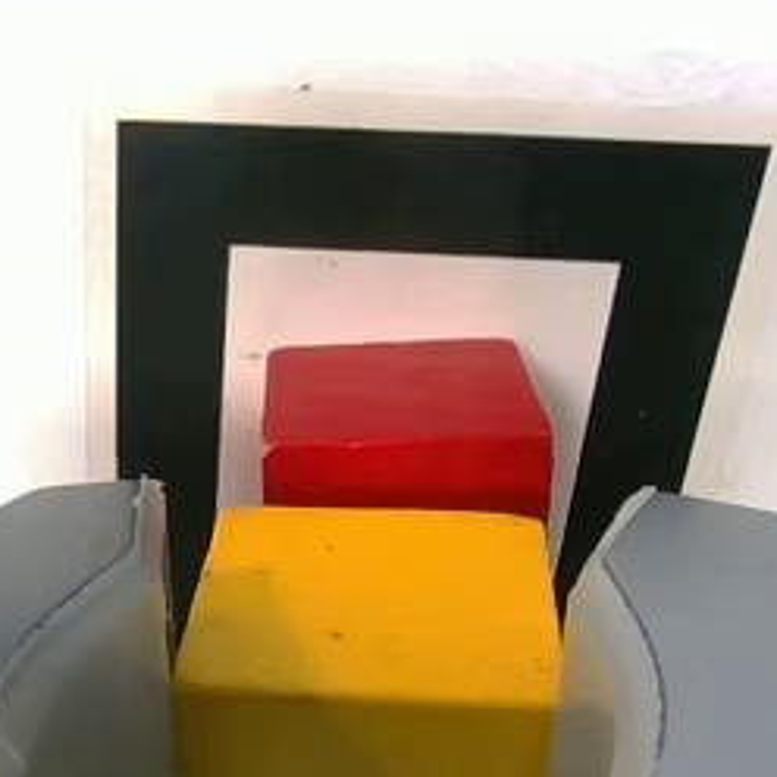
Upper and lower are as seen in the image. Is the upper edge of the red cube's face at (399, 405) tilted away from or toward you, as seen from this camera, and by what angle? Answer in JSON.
{"direction": "away", "degrees": 68}
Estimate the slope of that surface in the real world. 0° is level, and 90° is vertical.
90°
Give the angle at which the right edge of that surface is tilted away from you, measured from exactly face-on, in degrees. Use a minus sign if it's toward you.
2
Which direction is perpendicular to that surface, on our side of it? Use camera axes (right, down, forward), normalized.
x=0.01, y=-0.93, z=-0.36
